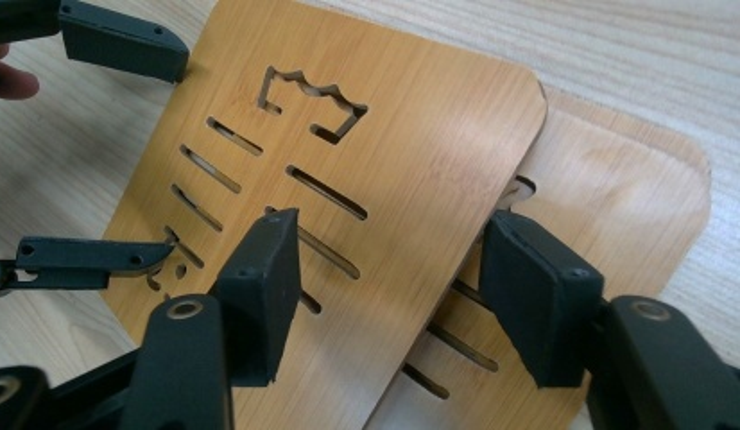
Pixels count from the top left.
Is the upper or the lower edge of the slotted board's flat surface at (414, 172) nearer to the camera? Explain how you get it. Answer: Normal (right, down, forward): (-0.37, -0.10, -0.92)
Result: the lower edge
